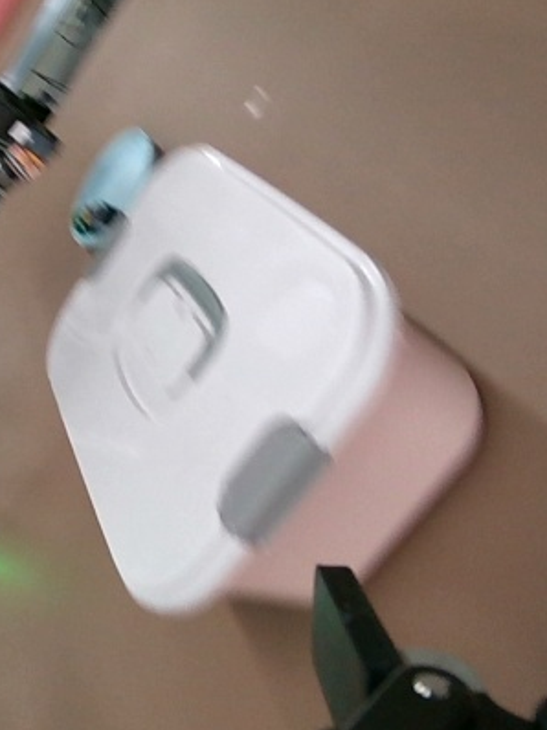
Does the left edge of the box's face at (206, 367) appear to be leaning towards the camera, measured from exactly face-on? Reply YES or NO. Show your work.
Normal (right, down, forward): (-0.66, -0.35, -0.67)
Result: NO
